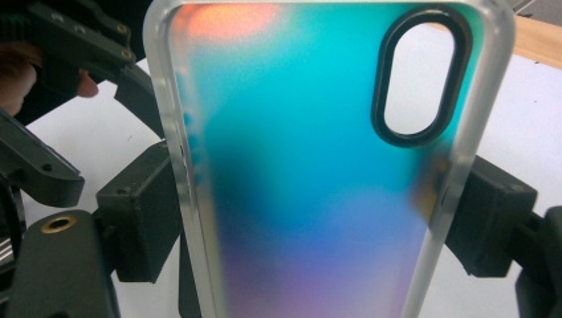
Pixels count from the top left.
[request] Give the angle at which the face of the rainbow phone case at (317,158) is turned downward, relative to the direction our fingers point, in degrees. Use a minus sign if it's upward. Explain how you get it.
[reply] Normal (right, down, forward): (-0.05, 0.44, -0.90)
Fingers: (-0.01, -0.31, 0.95)
Result: 8
